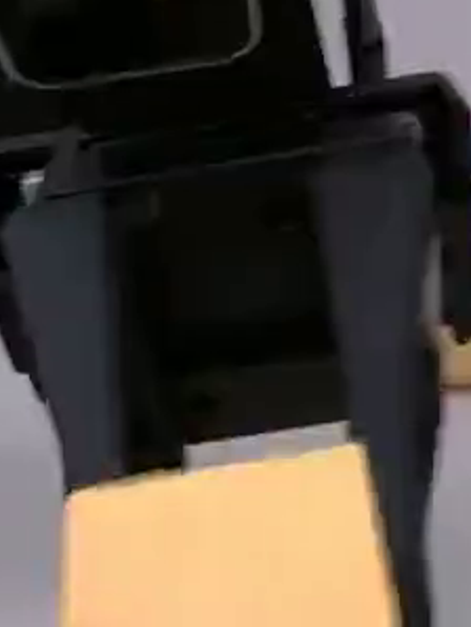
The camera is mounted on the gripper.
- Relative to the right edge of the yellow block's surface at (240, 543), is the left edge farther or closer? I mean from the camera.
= farther
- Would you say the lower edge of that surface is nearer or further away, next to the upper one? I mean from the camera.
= nearer
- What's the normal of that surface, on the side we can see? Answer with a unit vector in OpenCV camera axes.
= x=-0.15, y=-0.56, z=-0.81
